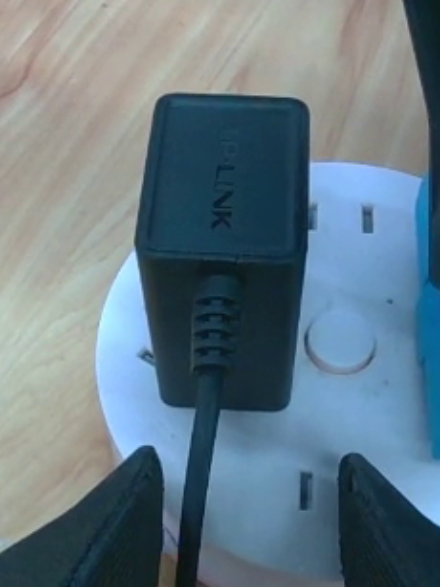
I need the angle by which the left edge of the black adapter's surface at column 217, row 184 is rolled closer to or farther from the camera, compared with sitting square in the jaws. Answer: 1° farther
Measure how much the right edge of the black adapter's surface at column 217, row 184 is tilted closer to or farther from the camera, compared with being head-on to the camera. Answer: 4° closer
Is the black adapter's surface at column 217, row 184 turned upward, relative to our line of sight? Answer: yes
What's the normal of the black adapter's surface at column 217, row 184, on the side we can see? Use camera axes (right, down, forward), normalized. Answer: [-0.05, -0.54, -0.84]
